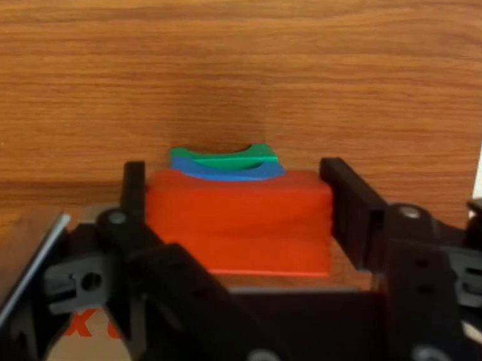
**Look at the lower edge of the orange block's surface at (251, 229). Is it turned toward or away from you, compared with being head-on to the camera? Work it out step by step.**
Normal (right, down, forward): (0.12, 0.18, -0.98)
Result: away

